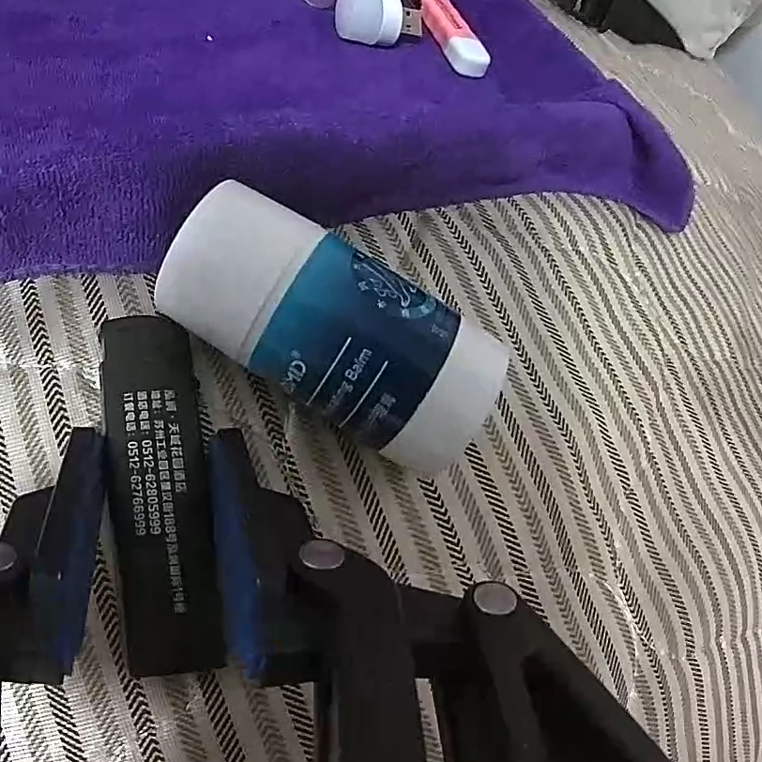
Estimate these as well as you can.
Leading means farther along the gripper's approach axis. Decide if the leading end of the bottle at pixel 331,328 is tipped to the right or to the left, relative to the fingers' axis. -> To the left.
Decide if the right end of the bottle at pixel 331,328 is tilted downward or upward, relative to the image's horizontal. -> Downward.
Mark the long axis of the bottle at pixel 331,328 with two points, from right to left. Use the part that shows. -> 477,433 and 181,228
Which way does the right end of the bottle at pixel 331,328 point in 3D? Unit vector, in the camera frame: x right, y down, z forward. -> x=0.82, y=0.57, z=0.11
